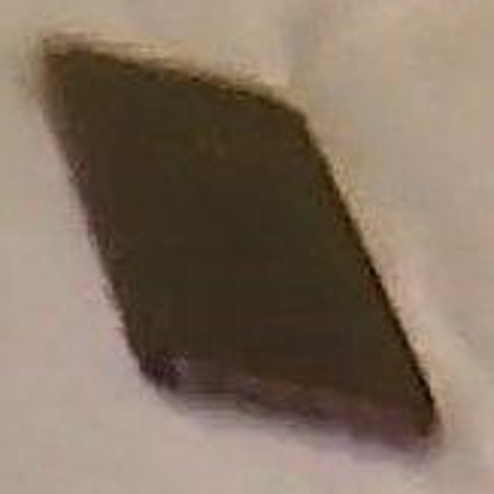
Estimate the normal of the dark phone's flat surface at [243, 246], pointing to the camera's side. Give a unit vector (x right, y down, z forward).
x=0.21, y=-0.81, z=-0.54
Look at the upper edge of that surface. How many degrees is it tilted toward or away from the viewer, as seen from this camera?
57 degrees away
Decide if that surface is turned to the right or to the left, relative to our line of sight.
right
